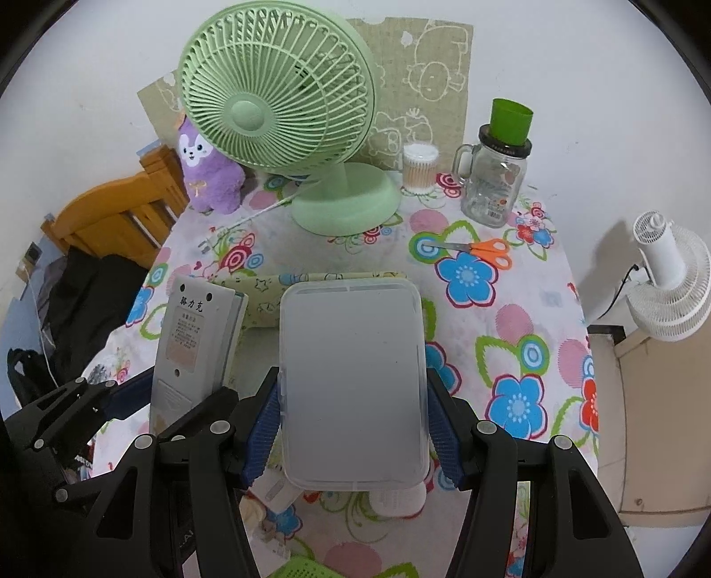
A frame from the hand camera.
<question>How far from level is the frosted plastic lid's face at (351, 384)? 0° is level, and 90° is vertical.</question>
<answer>15°.</answer>
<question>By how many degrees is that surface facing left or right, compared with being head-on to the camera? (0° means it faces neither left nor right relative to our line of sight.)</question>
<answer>6° left.</answer>
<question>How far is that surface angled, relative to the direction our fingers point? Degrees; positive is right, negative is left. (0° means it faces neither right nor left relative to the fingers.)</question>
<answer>-7</answer>
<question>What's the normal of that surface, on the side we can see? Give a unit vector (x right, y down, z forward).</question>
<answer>x=-0.09, y=-0.30, z=-0.95</answer>
